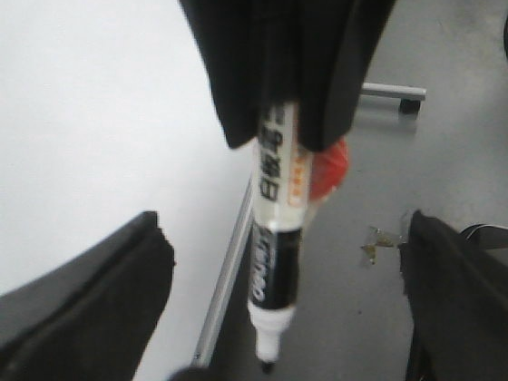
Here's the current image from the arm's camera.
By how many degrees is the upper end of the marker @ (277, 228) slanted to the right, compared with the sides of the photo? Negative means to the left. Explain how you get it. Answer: Ends: upper (283, 102); lower (270, 372)
Result: 3
